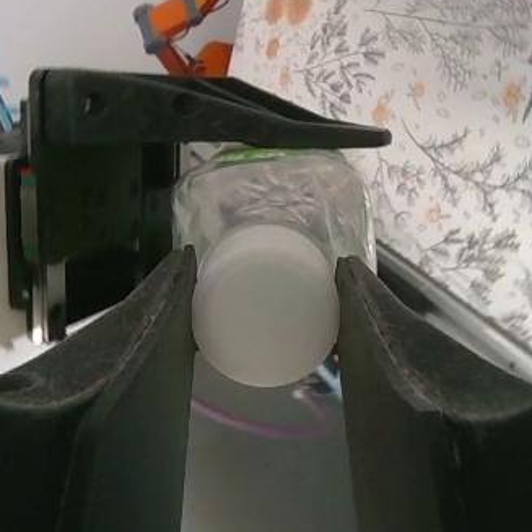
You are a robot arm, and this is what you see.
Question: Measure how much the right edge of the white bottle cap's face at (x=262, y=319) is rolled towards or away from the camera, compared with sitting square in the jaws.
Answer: 3 deg away

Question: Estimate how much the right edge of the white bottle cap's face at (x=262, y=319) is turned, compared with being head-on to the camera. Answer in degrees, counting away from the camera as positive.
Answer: 1

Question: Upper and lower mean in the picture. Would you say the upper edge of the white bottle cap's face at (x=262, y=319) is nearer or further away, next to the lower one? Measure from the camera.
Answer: Nearer

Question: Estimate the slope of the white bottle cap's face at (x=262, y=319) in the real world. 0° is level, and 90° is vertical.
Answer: 60 deg

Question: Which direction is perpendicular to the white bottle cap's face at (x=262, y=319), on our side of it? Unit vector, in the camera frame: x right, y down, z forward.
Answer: (0.02, 0.25, -0.97)

